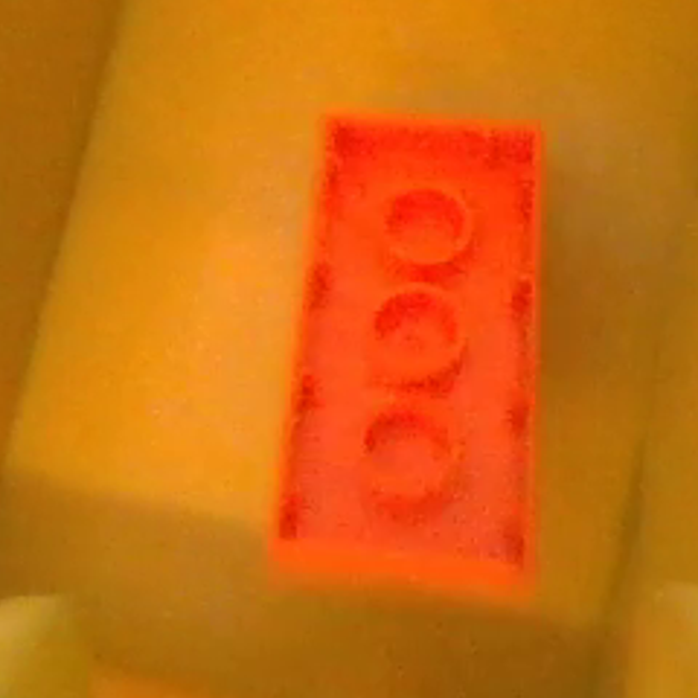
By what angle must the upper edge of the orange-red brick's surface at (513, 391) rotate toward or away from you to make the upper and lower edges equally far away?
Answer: turn it 8 degrees toward me
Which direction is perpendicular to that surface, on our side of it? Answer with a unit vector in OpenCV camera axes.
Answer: (-0.09, -0.17, -0.98)
